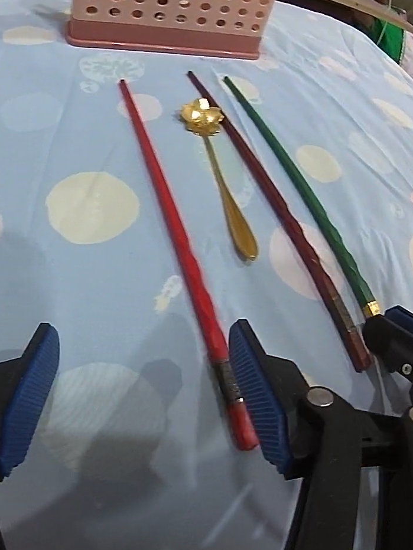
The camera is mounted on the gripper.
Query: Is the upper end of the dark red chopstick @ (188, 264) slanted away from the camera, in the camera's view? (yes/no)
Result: yes
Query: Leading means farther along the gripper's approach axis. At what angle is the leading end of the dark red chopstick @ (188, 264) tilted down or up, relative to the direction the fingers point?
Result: up by 41 deg
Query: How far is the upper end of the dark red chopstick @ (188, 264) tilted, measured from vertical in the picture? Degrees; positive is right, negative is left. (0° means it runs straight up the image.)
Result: -19
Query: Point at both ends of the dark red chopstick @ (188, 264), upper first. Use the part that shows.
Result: (121, 80) and (248, 450)
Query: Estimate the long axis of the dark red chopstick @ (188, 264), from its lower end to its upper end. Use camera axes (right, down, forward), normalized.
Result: (-0.32, -0.87, 0.39)
